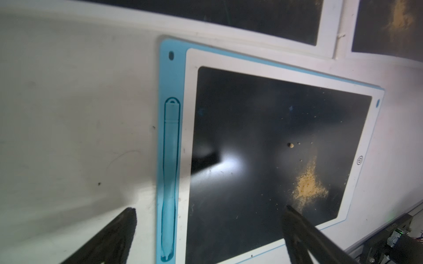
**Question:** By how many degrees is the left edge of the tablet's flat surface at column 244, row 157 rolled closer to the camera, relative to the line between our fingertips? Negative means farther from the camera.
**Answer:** 22

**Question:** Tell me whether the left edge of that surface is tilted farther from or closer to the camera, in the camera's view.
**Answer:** Closer.

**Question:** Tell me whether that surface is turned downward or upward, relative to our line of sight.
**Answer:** Down.

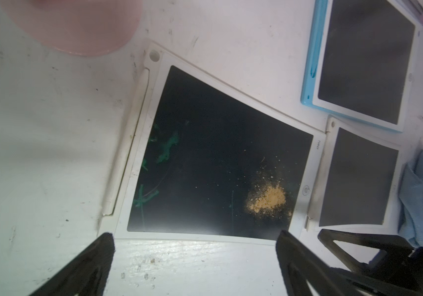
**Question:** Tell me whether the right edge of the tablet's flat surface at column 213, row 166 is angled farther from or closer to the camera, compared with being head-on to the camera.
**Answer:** Farther.

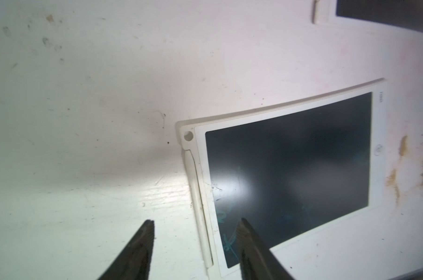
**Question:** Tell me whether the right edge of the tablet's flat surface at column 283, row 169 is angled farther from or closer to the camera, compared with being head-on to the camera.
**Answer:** Farther.

